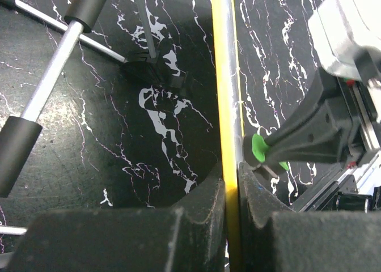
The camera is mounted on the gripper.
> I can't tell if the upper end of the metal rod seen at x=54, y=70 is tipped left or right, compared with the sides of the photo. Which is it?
Right
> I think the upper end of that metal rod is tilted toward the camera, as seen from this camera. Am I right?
No
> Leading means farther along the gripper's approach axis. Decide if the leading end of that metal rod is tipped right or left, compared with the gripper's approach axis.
Right
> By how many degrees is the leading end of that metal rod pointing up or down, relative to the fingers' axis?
Up by 21°
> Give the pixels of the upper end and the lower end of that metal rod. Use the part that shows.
x=78, y=21 and x=29, y=120
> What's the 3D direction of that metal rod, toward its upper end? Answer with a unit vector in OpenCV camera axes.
x=0.24, y=-0.93, z=0.28
